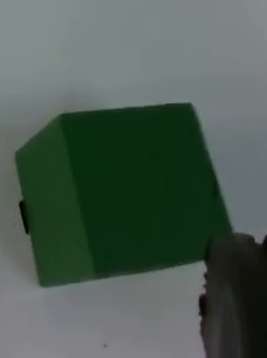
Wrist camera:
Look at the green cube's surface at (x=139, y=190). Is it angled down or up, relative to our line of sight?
up
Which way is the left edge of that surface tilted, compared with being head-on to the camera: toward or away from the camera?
toward the camera
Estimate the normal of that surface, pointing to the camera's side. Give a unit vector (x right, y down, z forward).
x=0.39, y=-0.29, z=-0.87
